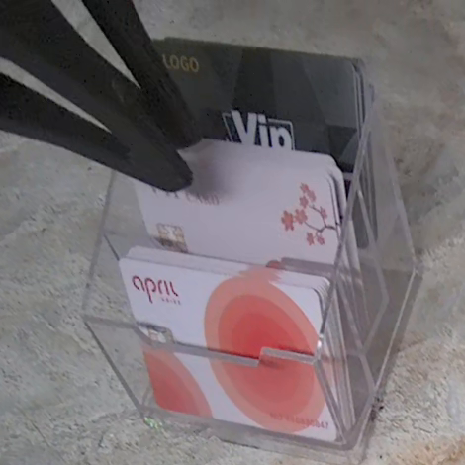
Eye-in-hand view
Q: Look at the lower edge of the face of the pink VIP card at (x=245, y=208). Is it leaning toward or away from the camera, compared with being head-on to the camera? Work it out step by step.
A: Normal (right, down, forward): (-0.62, -0.15, -0.77)
Result: Toward the camera
